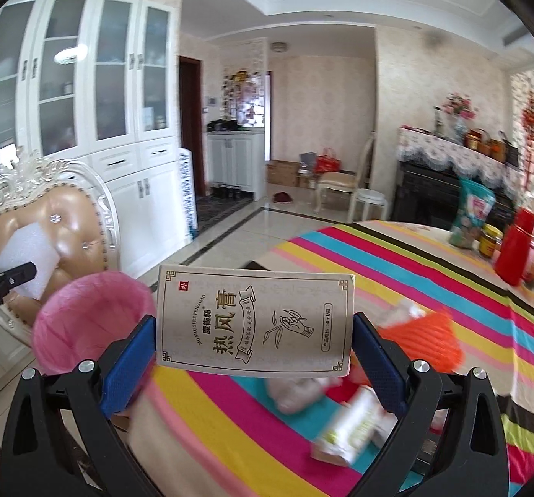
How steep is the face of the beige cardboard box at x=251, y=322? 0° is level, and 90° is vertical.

46 degrees

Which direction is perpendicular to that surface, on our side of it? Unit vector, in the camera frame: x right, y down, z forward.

x=0.02, y=-0.23, z=-0.97

